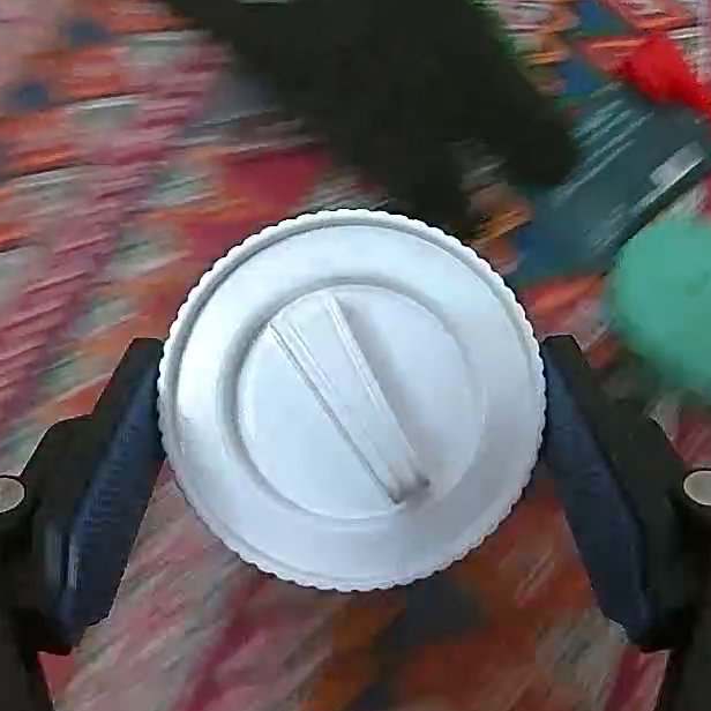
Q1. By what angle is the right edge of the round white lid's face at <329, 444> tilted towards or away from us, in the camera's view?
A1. towards by 3 degrees

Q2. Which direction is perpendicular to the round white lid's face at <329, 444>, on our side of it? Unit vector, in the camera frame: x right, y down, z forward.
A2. x=-0.03, y=-0.05, z=-1.00

